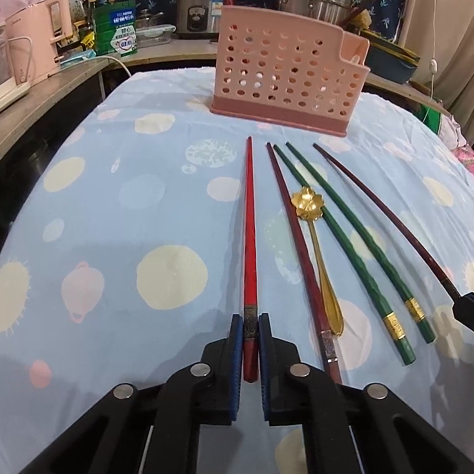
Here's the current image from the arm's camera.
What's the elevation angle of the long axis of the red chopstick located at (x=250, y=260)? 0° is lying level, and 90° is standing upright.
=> 8 degrees
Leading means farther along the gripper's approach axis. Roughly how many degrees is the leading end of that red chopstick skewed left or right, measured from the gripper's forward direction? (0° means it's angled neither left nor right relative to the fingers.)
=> 0 degrees
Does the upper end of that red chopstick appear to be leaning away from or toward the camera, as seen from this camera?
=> away
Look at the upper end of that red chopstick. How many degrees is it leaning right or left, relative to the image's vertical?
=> 1 degree left
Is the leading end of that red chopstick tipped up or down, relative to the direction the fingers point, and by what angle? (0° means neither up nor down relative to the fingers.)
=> 34 degrees up
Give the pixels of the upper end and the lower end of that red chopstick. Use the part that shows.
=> (x=249, y=137) and (x=251, y=383)
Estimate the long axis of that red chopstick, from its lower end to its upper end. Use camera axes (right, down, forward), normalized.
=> (0.03, -0.71, 0.70)
